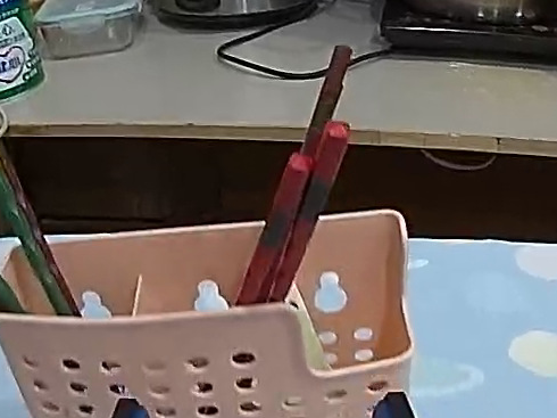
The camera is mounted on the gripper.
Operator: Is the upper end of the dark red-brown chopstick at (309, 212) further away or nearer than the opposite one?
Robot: Nearer
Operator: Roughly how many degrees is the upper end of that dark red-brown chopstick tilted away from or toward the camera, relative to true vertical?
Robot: 19 degrees toward
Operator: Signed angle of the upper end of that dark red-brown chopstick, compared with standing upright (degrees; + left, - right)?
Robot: -16
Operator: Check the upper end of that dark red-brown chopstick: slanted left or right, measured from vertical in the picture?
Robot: Right
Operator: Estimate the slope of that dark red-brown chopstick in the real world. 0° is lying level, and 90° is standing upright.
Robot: 65 degrees
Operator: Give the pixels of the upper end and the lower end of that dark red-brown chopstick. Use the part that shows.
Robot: (342, 122) and (275, 303)
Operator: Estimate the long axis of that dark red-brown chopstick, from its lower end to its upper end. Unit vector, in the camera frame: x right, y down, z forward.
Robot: x=0.21, y=-0.64, z=-0.74
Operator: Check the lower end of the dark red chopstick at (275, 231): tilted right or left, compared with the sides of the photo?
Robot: Left
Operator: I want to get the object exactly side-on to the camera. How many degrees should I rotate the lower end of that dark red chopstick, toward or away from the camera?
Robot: Turn it 49 degrees toward the camera
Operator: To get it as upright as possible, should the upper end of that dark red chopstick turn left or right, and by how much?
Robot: Turn it 17 degrees left
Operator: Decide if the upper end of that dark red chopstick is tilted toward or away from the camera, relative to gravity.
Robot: Toward
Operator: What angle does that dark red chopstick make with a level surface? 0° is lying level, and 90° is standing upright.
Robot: 65 degrees
